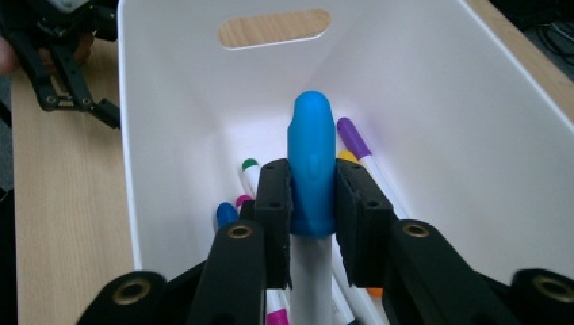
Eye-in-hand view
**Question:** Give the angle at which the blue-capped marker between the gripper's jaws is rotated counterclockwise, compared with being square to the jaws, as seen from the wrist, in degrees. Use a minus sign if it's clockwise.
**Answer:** -3

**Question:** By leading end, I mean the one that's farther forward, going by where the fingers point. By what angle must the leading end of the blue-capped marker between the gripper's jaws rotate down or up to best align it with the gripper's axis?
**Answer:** Turn it 56° down

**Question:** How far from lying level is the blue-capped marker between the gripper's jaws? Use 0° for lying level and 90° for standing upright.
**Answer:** 9°

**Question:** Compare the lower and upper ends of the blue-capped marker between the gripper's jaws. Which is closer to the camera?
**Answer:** Lower

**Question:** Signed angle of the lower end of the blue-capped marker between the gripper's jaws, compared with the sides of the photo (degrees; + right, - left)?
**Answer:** -1

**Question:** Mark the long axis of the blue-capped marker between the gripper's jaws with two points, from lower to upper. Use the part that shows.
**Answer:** column 311, row 237 and column 314, row 91

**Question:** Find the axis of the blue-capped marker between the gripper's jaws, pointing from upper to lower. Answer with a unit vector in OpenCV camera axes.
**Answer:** x=-0.04, y=0.96, z=-0.27

